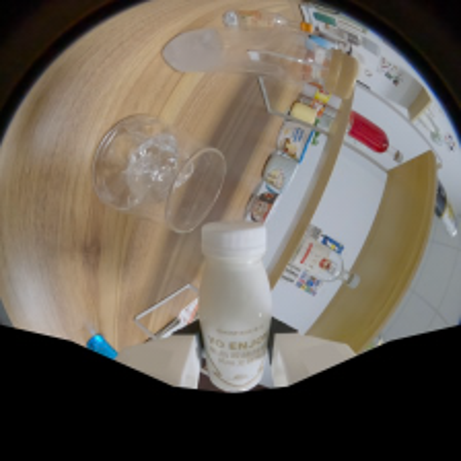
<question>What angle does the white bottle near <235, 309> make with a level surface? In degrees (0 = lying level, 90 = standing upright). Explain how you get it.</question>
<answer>Ends: upper <234, 223>; lower <235, 392>
Axis, lower to upper (right, down, forward): (-0.01, -1.00, -0.07)
Up: (0.85, 0.46, -0.24)
Result: 27 deg</answer>
